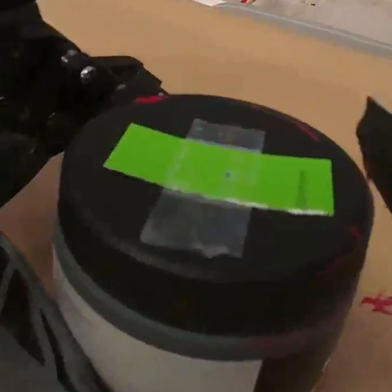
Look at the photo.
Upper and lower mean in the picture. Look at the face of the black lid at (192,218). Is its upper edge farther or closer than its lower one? farther
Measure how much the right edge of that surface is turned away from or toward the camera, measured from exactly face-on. 4 degrees away
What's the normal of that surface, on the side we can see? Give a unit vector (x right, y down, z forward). x=0.06, y=-0.72, z=-0.69
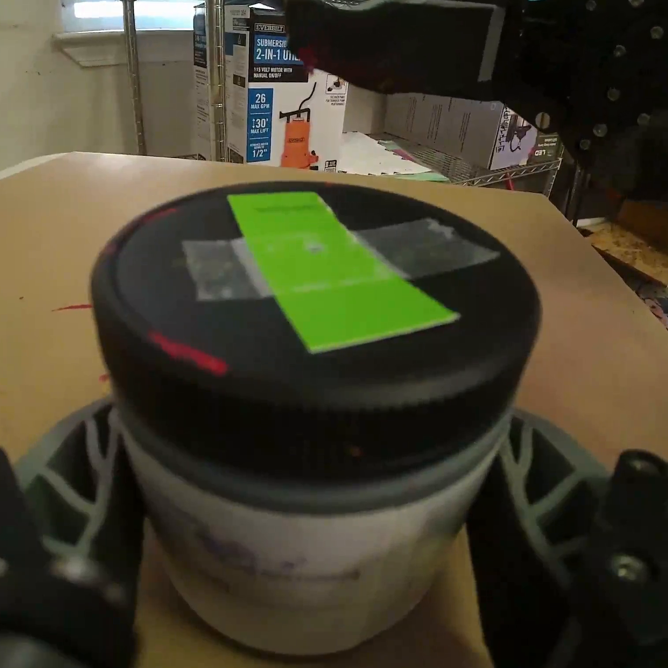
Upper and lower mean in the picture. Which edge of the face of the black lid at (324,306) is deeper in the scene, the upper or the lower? upper
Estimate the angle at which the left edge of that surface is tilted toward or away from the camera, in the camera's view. 8 degrees toward
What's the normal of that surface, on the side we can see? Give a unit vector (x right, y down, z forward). x=0.10, y=-0.75, z=-0.65
